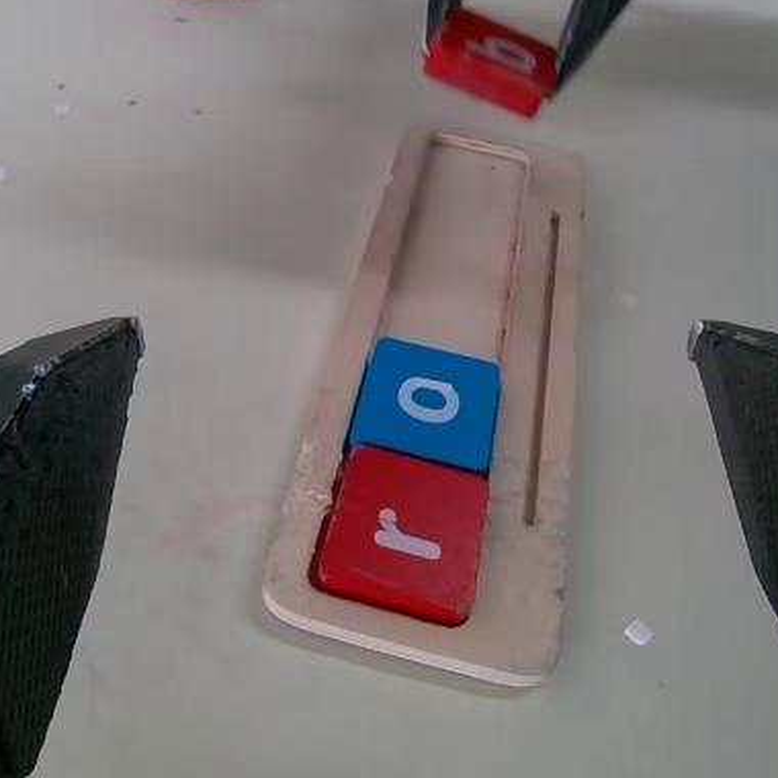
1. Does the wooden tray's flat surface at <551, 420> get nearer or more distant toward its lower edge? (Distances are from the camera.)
nearer
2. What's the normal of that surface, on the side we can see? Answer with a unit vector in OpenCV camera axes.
[0.12, -0.58, -0.81]
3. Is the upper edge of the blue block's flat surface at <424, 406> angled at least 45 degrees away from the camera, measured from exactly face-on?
no
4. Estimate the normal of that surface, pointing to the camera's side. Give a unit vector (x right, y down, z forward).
[0.11, -0.56, -0.82]
